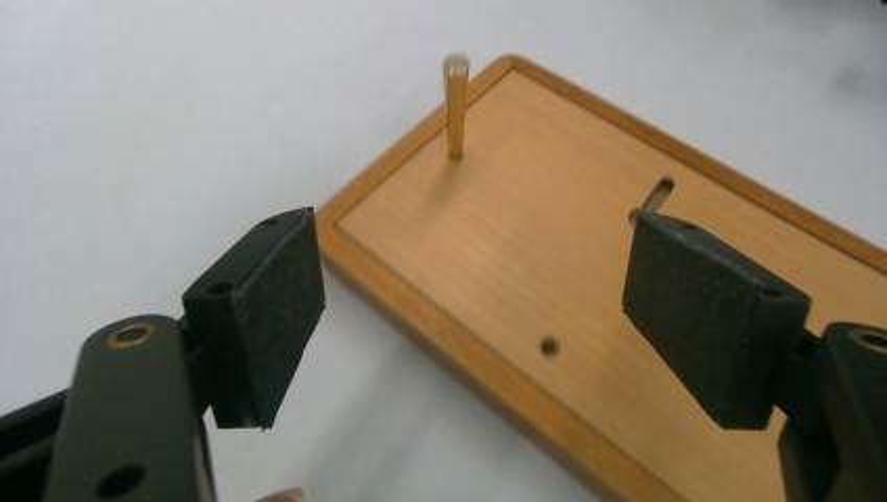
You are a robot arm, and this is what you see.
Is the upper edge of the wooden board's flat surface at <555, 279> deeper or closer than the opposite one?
Deeper
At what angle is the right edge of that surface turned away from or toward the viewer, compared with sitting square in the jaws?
2 degrees away
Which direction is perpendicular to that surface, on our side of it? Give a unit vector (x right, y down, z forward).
[0.03, -0.50, -0.87]
